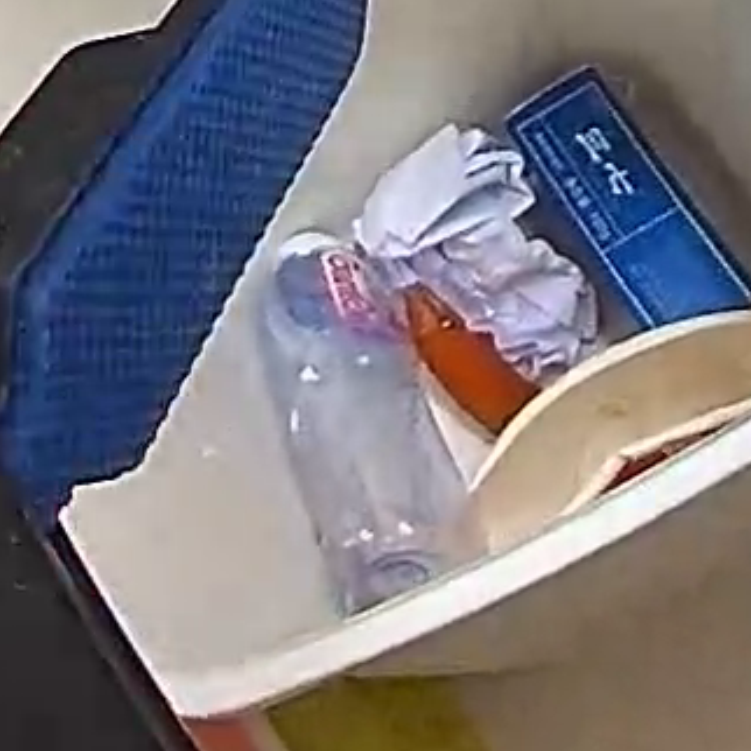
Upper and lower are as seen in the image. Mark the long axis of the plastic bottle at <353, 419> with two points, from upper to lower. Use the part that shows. <302, 232> and <414, 602>
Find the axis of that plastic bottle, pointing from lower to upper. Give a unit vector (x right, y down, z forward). [-0.17, -0.67, 0.72]
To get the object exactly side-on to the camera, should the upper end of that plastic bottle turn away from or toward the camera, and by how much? turn it toward the camera by 45 degrees
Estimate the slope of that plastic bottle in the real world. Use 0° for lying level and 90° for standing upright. 27 degrees
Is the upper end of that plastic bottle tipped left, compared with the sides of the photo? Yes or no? yes
